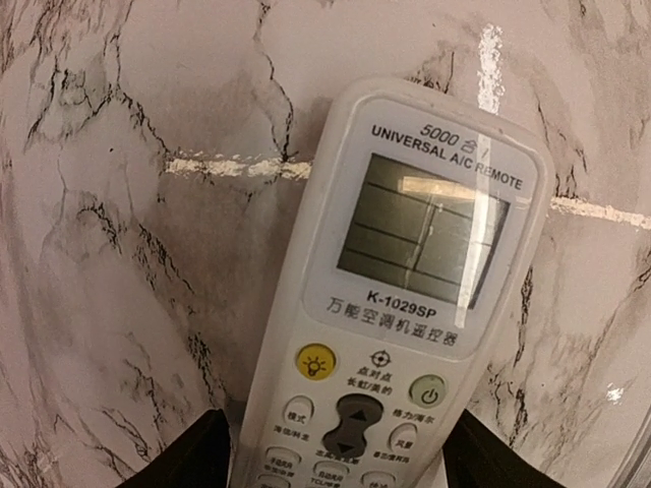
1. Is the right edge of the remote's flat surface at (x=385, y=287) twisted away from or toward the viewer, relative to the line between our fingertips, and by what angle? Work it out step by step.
Normal (right, down, forward): x=-0.09, y=0.14, z=-0.99
Line between the fingertips: x=1.00, y=-0.02, z=-0.03
Result: 4 degrees toward the viewer
